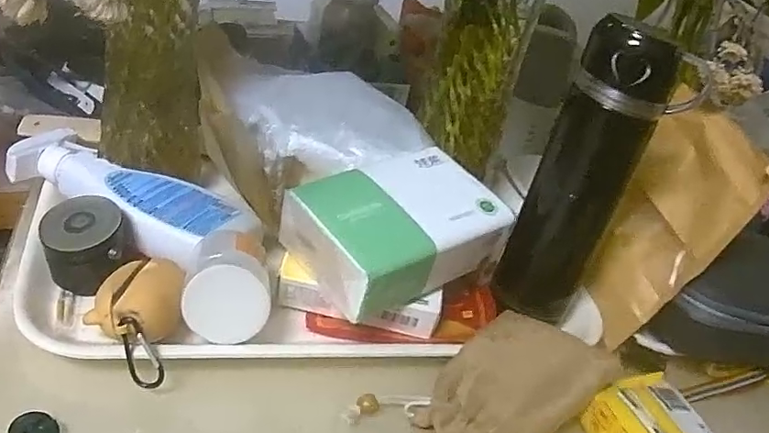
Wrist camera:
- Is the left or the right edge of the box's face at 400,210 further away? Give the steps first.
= Normal (right, down, forward): (0.22, -0.73, -0.65)
Result: the right edge
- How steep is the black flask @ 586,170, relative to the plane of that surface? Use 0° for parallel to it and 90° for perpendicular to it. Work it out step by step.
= Ends: lower 515,313; upper 650,26
Axis, upper to lower (right, down, forward): (-0.26, 0.82, 0.51)
Other normal: (0.22, -0.73, -0.65)
Result: 80°
